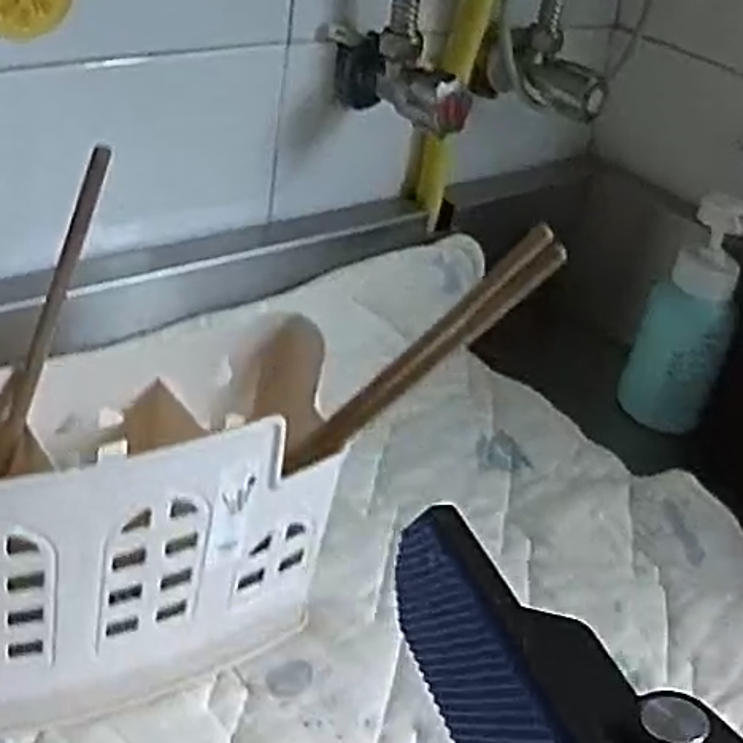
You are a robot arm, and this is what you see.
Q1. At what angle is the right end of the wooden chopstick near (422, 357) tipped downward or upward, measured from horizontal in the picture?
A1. 40 degrees up

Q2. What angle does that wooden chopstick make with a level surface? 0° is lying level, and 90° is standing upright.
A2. 53 degrees

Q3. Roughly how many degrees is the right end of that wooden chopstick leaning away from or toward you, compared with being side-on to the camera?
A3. 17 degrees toward

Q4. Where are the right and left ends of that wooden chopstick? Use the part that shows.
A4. (558, 239) and (281, 471)

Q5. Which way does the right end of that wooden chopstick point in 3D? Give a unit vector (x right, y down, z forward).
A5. (0.73, -0.60, -0.33)

